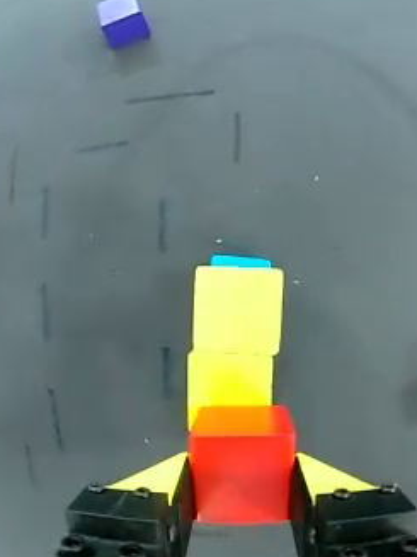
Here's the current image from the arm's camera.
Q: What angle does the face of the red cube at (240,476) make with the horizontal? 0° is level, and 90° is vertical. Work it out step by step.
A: Normal (right, down, forward): x=-0.09, y=-0.06, z=-0.99
Up: x=-0.11, y=-0.05, z=-0.99
Result: 1°.
